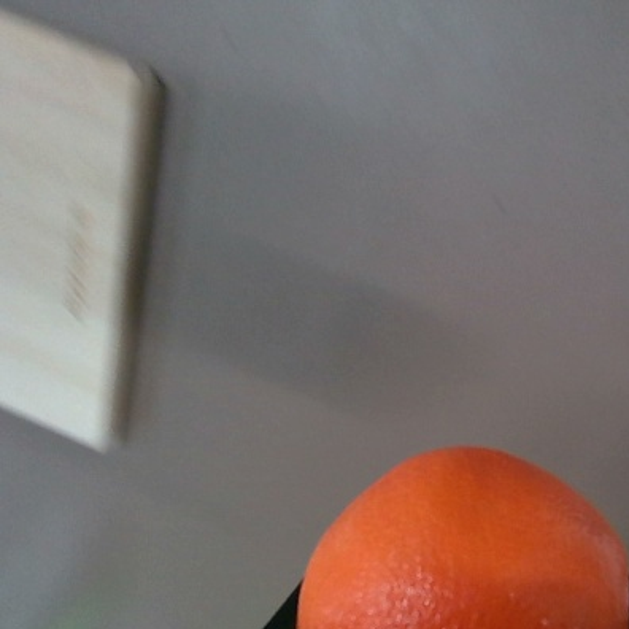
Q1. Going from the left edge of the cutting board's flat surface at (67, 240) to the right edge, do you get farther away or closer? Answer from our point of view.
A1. Closer.

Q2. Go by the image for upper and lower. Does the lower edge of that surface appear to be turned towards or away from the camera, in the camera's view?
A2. Away.

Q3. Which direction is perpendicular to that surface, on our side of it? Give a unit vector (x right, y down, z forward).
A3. [-0.47, 0.22, -0.85]

